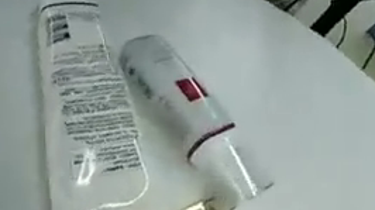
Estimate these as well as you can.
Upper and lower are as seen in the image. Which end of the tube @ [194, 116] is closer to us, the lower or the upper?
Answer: Lower.
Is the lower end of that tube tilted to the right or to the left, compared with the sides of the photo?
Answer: Right.
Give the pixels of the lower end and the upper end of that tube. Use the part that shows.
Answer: [250, 200] and [131, 38]
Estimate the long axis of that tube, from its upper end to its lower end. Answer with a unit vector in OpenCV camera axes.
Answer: x=0.55, y=0.77, z=-0.32
